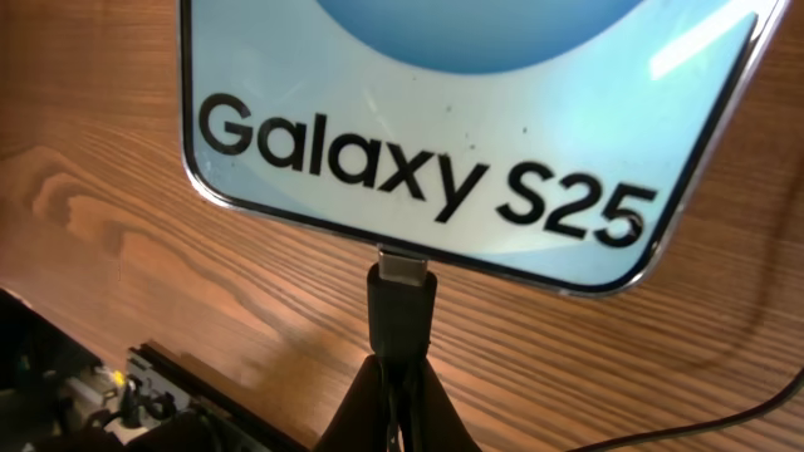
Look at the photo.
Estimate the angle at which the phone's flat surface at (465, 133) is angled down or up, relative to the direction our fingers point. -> Up by 6 degrees.
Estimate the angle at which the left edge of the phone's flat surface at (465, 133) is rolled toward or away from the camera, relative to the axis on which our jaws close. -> Away by 9 degrees.
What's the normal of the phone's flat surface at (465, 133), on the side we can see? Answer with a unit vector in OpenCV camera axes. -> (-0.15, 0.32, -0.94)
